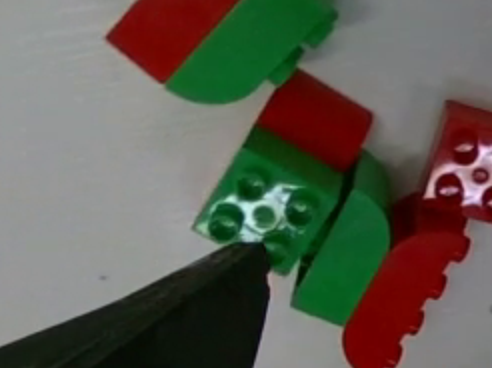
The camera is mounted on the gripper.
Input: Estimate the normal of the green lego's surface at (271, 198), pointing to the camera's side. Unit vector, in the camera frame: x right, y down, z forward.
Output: (-0.16, 0.33, -0.93)
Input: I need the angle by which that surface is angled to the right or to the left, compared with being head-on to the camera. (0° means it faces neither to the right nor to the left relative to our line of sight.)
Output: 8° to the left
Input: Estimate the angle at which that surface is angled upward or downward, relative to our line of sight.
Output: 21° downward
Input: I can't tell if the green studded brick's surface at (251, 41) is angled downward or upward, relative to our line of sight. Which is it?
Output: downward
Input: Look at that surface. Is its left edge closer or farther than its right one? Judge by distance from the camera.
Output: farther
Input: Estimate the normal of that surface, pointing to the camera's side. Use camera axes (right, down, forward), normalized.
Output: (-0.15, 0.44, -0.89)
